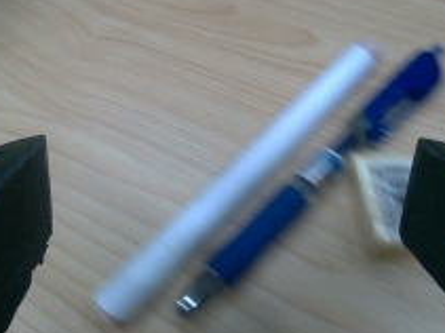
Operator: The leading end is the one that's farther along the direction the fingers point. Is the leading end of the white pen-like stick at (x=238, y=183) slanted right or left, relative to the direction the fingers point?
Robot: Right.
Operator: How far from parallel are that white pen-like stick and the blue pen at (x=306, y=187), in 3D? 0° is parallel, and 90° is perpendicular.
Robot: 3°.
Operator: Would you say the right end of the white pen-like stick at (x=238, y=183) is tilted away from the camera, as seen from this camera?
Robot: Yes.
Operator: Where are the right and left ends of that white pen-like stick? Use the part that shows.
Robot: (x=372, y=49) and (x=105, y=315)
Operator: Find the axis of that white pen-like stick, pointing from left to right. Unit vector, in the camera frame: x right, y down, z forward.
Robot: (0.67, -0.65, 0.37)
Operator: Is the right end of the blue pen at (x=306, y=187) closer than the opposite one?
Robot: No.
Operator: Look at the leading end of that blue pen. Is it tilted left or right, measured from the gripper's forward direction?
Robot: Right.
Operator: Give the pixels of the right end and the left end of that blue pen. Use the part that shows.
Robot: (x=444, y=51) and (x=179, y=311)
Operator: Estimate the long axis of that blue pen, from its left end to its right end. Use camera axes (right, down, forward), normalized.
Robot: (0.70, -0.61, 0.38)
